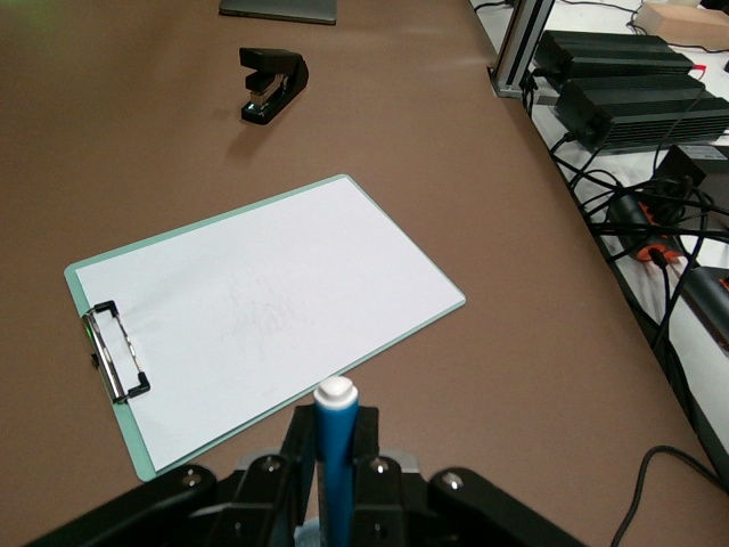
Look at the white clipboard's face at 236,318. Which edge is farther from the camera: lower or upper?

Upper

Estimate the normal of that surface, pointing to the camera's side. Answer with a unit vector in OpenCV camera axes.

[0.12, -0.65, -0.75]

